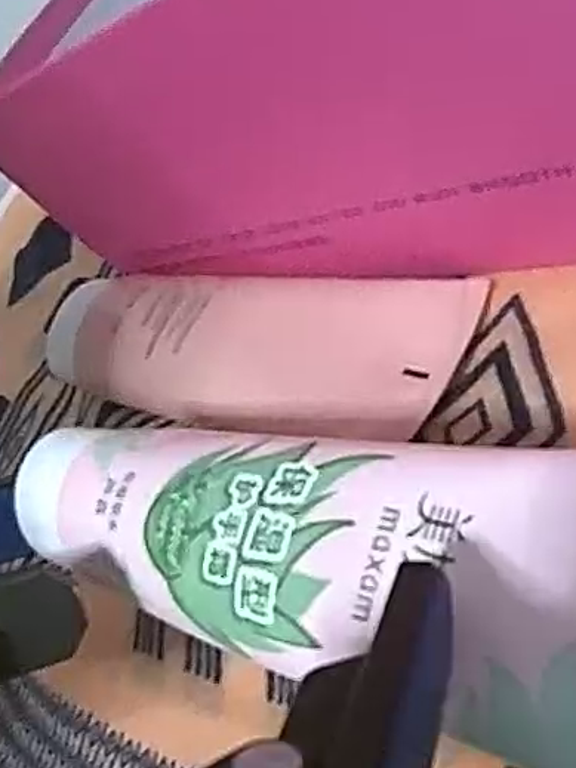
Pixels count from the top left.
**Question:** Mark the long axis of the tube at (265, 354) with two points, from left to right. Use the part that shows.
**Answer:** (46, 347) and (487, 361)

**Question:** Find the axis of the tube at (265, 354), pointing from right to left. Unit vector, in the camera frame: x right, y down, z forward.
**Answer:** (-0.77, -0.04, 0.63)

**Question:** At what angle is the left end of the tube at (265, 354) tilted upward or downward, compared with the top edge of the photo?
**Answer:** 2° up

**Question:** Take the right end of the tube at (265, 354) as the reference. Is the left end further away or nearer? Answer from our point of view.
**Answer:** further away

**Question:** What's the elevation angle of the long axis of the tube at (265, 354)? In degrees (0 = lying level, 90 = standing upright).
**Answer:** 10°

